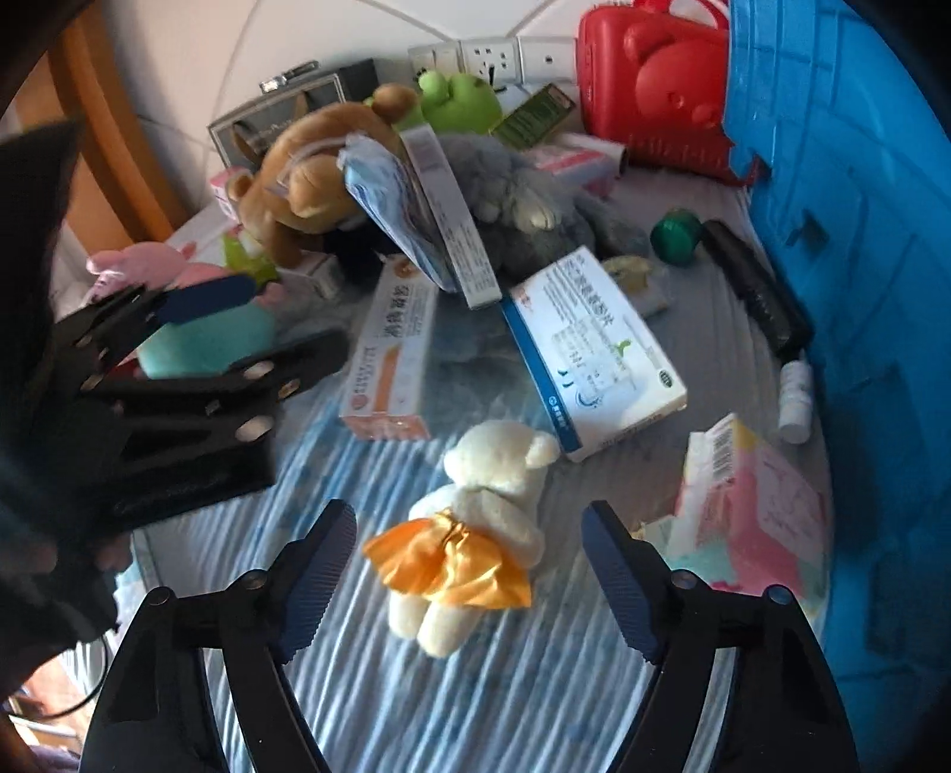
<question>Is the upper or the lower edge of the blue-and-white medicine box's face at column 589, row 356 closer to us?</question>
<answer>The lower edge</answer>
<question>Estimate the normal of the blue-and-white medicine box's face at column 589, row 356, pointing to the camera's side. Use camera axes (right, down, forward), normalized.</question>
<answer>(-0.53, -0.35, -0.77)</answer>
